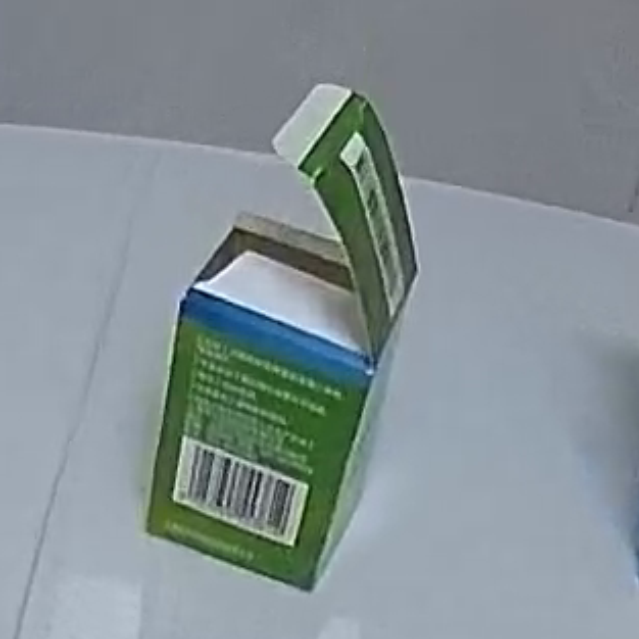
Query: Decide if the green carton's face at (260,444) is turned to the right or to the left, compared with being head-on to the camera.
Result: Left
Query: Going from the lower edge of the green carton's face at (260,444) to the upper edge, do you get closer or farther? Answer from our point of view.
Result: Closer
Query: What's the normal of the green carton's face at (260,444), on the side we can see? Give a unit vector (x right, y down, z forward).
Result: (-0.33, 0.47, -0.82)
